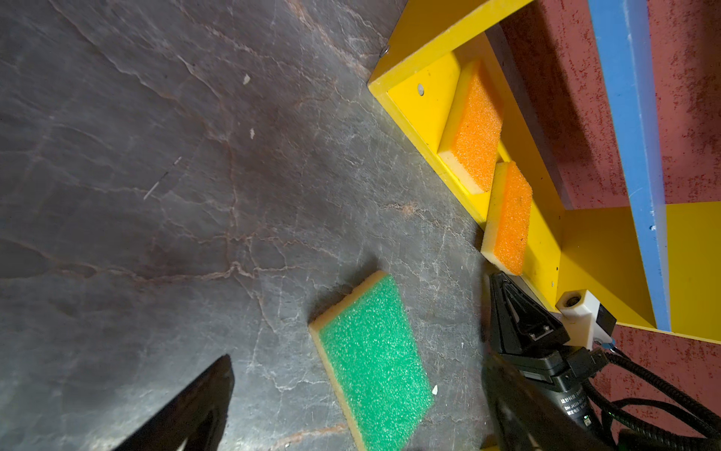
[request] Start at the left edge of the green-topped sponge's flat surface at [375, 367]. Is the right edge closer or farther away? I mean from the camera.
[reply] farther away
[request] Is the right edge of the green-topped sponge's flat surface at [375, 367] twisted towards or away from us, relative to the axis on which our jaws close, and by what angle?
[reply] away by 38 degrees
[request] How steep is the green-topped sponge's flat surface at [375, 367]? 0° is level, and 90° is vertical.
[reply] 0 degrees
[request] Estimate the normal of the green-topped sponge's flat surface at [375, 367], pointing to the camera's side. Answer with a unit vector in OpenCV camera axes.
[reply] x=0.63, y=-0.02, z=-0.77
